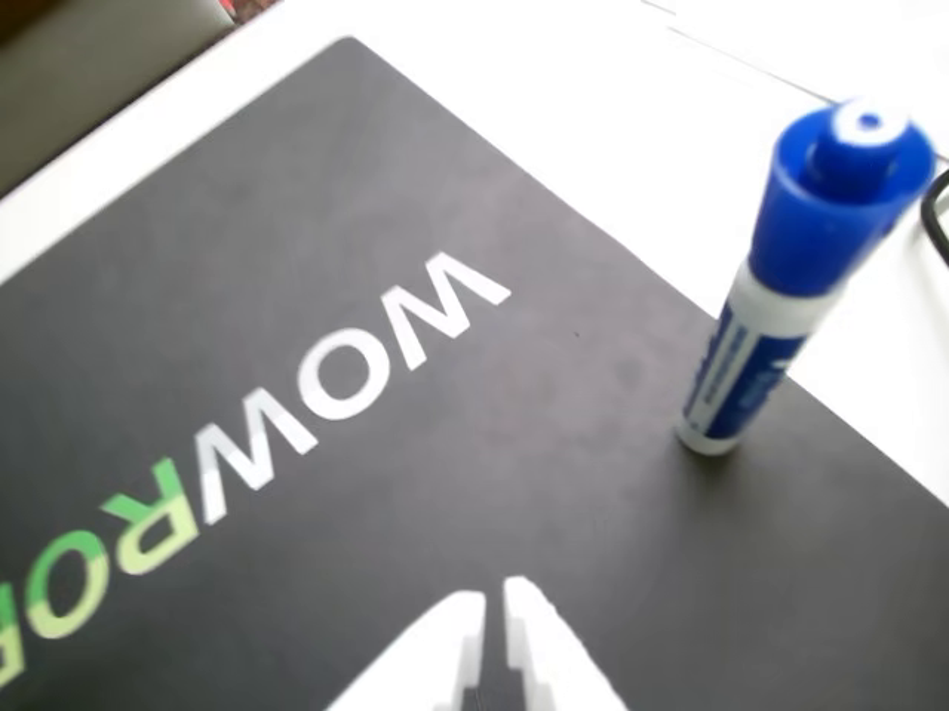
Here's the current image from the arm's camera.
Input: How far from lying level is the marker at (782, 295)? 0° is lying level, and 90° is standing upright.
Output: 85°.
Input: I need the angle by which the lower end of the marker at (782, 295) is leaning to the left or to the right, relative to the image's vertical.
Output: 29° left.
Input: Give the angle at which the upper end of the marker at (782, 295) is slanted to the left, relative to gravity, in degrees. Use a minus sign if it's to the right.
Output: 0
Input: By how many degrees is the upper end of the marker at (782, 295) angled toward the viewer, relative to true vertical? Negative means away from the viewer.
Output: -5
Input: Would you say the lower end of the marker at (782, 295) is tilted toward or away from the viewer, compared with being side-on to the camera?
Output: Away.
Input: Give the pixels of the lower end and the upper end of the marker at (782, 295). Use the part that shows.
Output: (694, 449) and (884, 106)
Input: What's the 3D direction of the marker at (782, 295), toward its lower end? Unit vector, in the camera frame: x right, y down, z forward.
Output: x=0.18, y=0.48, z=0.86
